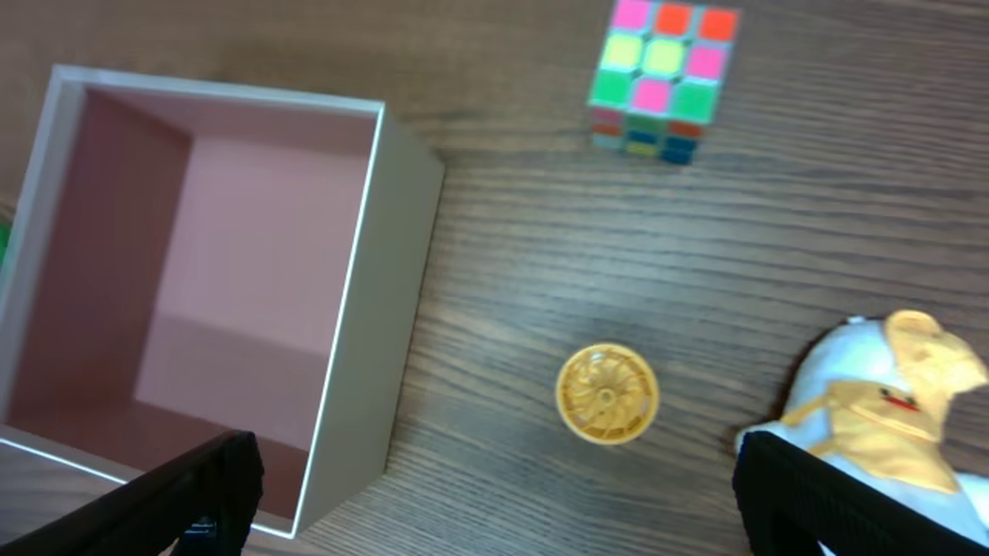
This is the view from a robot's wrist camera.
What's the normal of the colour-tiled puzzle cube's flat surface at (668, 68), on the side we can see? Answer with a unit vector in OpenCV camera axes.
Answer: x=-0.22, y=-0.08, z=-0.97
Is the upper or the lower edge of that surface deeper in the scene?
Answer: Upper
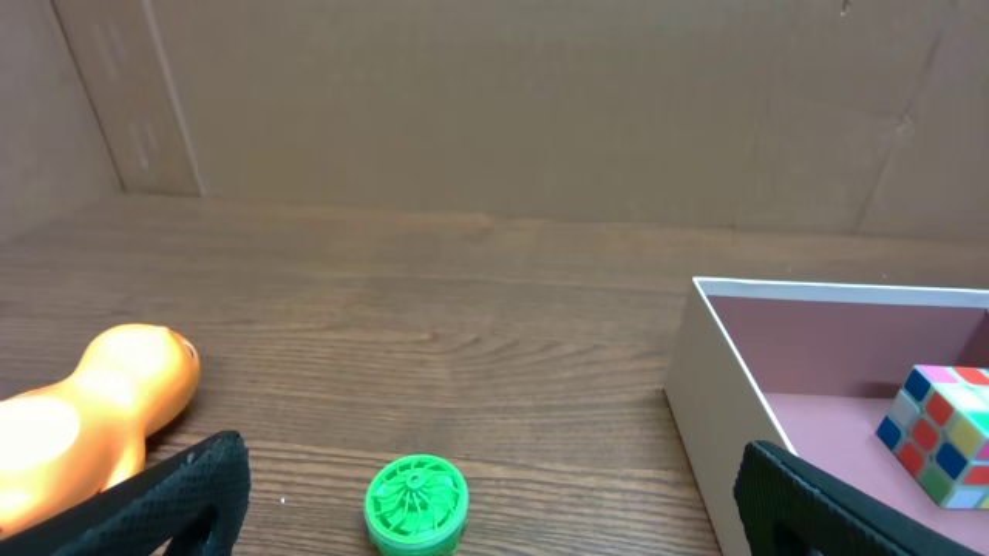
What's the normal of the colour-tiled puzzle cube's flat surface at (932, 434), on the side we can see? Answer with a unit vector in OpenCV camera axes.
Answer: x=-1.00, y=-0.02, z=0.01
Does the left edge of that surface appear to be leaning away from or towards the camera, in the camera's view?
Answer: Away
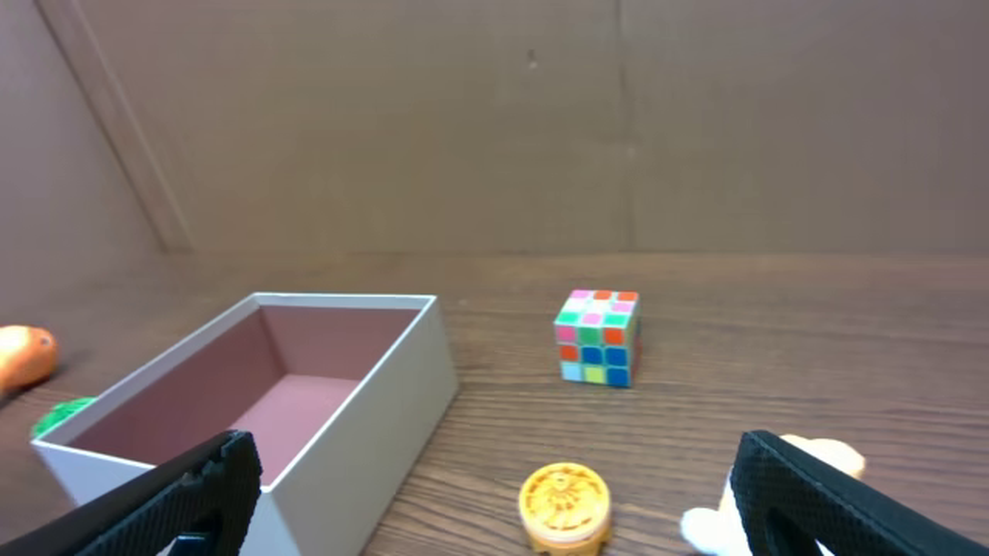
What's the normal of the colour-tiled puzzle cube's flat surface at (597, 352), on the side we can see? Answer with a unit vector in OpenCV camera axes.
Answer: x=-0.39, y=0.45, z=-0.80
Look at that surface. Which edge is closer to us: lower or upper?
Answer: Upper
